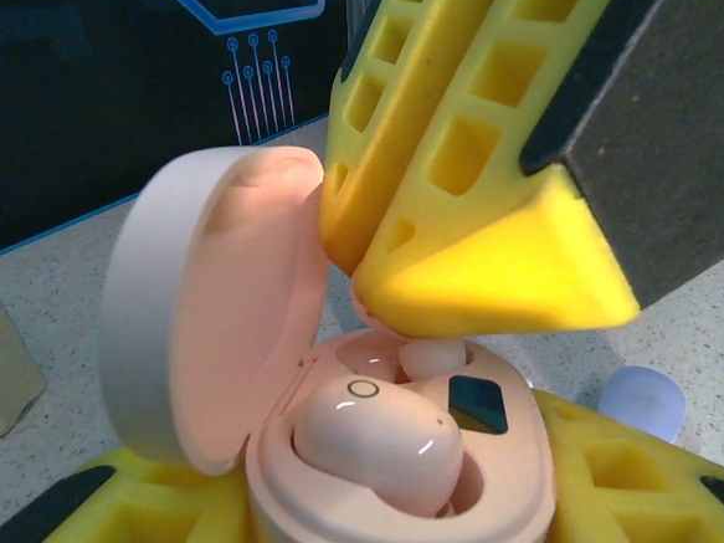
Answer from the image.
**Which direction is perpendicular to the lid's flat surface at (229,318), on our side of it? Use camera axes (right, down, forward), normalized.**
[0.98, 0.03, -0.18]

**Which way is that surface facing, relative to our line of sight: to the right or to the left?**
Right

